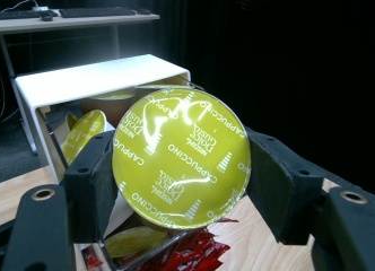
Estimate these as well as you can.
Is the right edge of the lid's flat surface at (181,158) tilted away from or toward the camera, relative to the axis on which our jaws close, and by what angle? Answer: Away by 2 degrees.
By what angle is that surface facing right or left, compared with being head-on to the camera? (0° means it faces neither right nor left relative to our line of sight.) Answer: Right by 8 degrees.
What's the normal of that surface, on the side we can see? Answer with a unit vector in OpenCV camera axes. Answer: x=0.15, y=-0.20, z=-0.97
